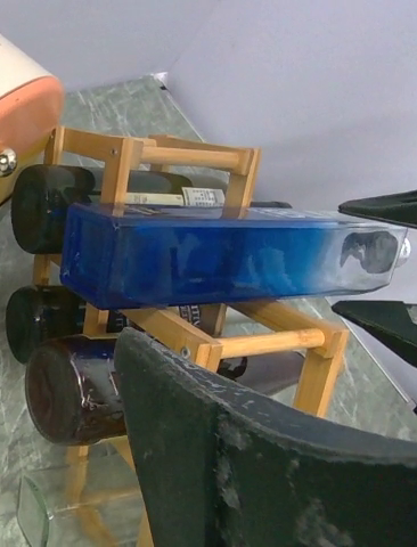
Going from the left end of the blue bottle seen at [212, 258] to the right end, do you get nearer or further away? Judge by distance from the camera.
further away
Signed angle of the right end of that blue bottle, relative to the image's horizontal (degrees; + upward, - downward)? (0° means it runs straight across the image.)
2
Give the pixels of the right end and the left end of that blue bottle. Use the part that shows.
[406, 253] and [60, 262]
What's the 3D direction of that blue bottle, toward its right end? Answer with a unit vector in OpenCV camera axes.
x=0.75, y=-0.03, z=0.66
